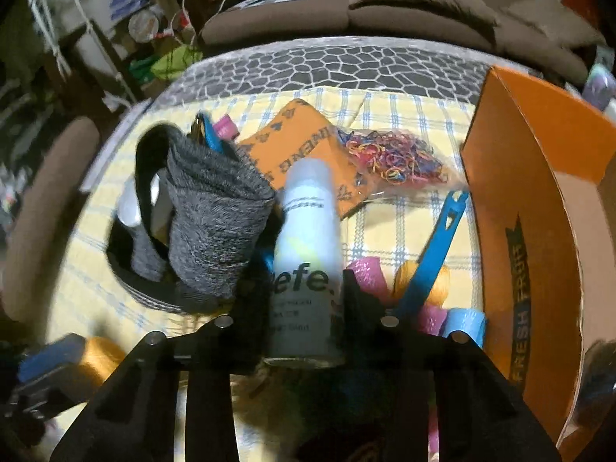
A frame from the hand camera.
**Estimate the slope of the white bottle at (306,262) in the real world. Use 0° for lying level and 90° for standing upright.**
16 degrees

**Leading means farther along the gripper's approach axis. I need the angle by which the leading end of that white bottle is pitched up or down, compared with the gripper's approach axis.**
up by 30 degrees

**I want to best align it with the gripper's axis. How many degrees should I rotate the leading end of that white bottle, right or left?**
turn it left by 2 degrees

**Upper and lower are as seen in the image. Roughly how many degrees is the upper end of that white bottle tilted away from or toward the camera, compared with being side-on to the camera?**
away from the camera by 42 degrees

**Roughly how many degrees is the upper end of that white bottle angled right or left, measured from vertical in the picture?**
right by 2 degrees

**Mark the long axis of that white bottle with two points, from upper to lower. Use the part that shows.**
(309,158) and (302,365)

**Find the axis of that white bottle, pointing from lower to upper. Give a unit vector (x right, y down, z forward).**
(0.02, -0.75, 0.66)

